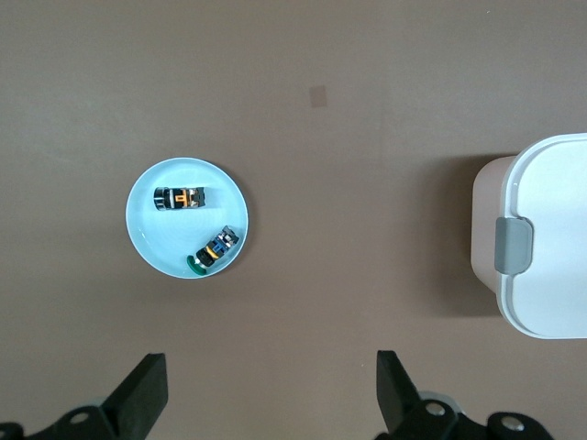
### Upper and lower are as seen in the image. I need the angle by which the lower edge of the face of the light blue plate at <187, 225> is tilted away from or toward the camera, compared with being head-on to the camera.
away by 10°

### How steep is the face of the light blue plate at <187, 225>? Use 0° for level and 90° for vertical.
1°

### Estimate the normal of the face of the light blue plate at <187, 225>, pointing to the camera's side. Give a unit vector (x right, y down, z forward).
(-0.01, 0.14, -0.99)

